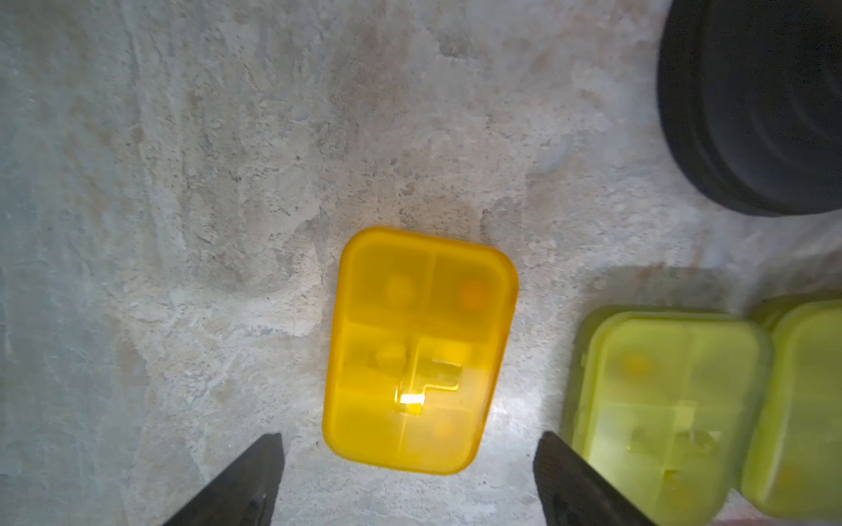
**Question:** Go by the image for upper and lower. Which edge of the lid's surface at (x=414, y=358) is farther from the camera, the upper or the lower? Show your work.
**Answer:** Normal (right, down, forward): x=0.02, y=0.13, z=-0.99
Result: lower

